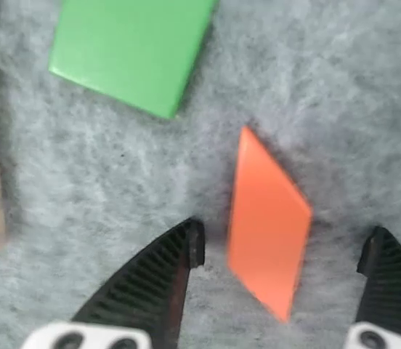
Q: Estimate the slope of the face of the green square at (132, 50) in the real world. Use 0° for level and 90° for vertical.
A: 3°
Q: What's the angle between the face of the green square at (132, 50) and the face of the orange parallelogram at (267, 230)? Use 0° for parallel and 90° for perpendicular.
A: 6°
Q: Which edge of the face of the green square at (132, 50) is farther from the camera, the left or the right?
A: the left edge
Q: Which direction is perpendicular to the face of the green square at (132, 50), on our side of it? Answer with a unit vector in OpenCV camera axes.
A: [-0.07, 0.38, -0.92]
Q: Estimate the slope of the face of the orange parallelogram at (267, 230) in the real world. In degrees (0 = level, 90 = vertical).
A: 4°
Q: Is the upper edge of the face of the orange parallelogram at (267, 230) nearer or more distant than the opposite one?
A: nearer
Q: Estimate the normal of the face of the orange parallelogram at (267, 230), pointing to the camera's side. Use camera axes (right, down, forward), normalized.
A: [-0.16, 0.41, -0.90]
